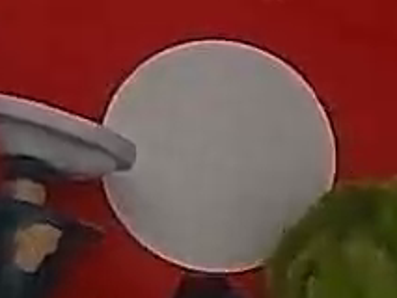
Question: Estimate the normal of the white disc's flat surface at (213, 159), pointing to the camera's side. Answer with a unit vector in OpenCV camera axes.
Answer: x=0.07, y=-0.16, z=-0.99

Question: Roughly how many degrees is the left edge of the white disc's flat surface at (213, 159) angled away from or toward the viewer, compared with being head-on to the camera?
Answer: 5 degrees toward

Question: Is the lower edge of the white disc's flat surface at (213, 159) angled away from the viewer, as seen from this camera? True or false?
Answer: False

